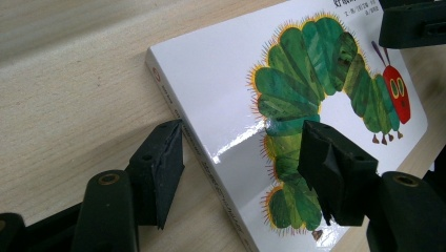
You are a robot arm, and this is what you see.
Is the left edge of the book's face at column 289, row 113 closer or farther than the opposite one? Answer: closer
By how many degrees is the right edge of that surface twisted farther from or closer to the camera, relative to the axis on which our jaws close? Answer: farther by 25°
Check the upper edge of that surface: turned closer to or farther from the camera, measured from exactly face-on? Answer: farther
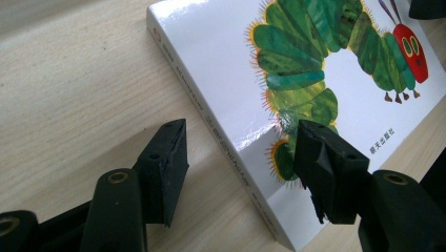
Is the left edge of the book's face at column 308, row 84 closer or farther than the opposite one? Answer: closer
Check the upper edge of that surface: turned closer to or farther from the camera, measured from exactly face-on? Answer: farther
